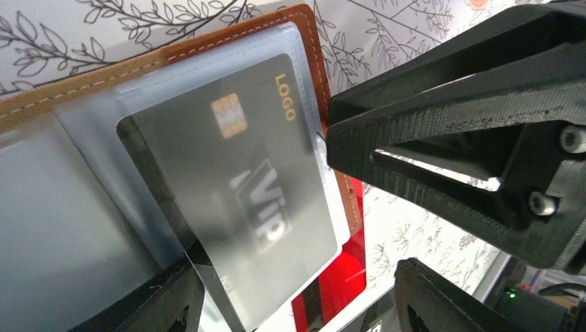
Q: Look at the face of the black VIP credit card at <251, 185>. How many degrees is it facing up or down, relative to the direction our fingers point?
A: Up by 7°
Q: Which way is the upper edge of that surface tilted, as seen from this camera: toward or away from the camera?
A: Toward the camera
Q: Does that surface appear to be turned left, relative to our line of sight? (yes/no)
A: No
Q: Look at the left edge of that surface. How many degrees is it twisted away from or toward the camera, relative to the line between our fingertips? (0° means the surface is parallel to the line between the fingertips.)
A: Toward the camera by 42°
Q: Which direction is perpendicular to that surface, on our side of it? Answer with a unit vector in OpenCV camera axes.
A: [0.66, 0.21, -0.72]
